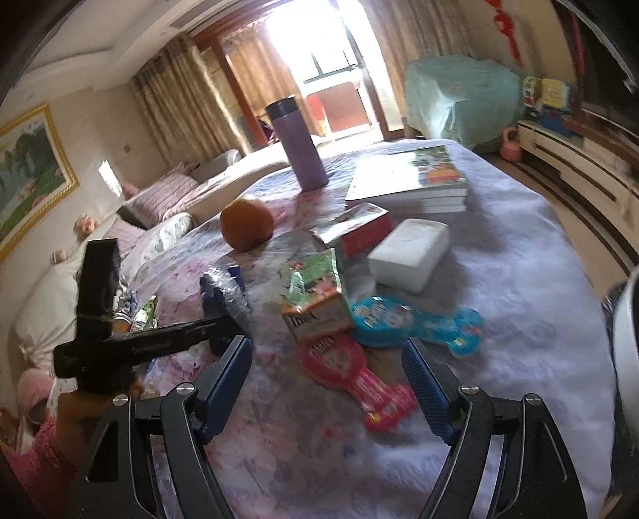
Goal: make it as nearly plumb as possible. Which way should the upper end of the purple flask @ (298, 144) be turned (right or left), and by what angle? turn it left by 3°
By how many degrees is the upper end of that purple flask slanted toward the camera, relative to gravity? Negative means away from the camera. -4
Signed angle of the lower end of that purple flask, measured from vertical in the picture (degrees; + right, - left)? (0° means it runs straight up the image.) 21
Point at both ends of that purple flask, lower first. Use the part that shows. (315, 189) and (280, 99)
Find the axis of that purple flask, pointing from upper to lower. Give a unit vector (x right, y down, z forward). [0.33, 0.80, 0.51]
